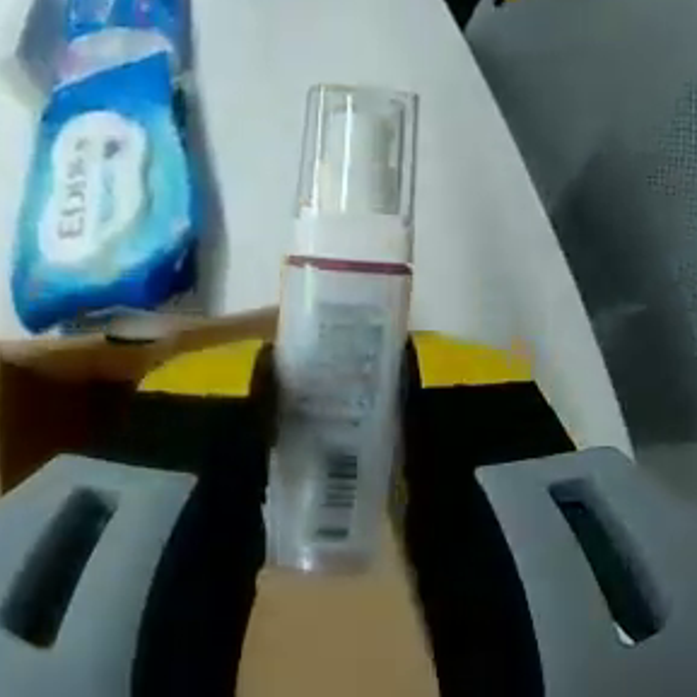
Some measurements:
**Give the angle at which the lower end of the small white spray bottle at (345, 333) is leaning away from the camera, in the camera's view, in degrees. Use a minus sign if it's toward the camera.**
0

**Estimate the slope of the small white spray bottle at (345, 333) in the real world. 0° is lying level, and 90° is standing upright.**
12°

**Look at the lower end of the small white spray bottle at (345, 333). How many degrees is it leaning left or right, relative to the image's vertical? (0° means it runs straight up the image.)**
5° left

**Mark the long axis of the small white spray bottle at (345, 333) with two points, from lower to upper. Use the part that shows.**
(321, 572) and (365, 87)

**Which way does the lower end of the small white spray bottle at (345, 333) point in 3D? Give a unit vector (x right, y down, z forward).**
x=-0.08, y=1.00, z=0.03

